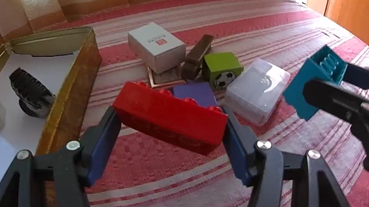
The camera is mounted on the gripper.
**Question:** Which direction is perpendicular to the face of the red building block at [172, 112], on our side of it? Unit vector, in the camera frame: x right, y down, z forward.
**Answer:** (0.10, -0.41, -0.91)

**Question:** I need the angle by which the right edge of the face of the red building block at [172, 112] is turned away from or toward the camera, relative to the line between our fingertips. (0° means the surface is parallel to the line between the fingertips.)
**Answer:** 0°

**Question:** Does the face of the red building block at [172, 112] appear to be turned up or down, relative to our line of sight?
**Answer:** up

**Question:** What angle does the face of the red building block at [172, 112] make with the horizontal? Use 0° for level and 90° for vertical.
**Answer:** 16°

